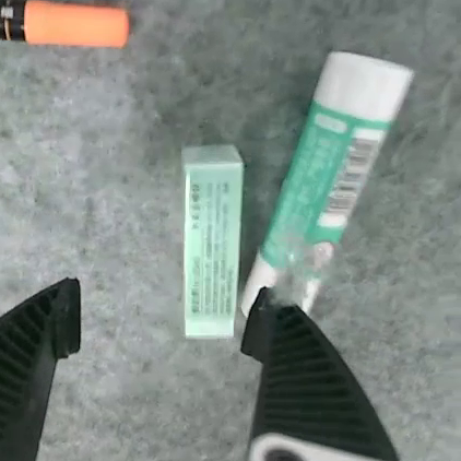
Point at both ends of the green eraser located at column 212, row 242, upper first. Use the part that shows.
column 217, row 145 and column 208, row 340
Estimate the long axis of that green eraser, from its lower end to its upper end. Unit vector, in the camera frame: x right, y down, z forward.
(0.06, -0.90, -0.43)
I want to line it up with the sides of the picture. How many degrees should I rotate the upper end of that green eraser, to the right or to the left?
Turn it to the left by 3 degrees.
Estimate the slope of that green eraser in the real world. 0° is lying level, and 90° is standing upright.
2 degrees.
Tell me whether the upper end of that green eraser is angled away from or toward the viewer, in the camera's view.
Toward the viewer.
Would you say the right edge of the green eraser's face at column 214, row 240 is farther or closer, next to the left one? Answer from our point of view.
Farther.
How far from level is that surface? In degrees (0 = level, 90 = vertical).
2 degrees.
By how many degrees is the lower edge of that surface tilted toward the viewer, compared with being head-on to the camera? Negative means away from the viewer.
-28
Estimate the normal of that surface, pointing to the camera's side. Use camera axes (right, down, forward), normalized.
(0.17, 0.44, -0.88)
